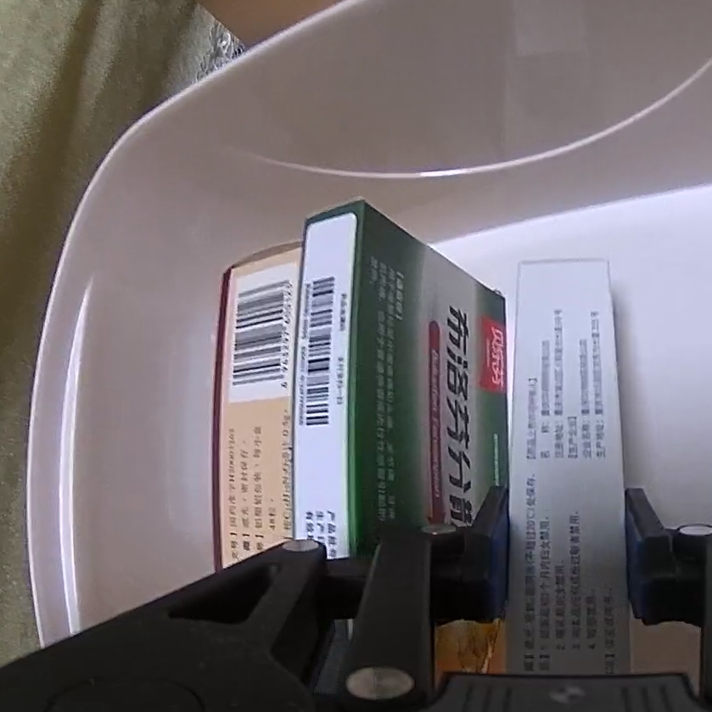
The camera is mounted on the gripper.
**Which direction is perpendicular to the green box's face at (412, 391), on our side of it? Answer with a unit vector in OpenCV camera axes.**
x=0.78, y=-0.13, z=-0.62

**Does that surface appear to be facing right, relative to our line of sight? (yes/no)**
Yes

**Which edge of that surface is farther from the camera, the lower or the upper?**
The upper edge

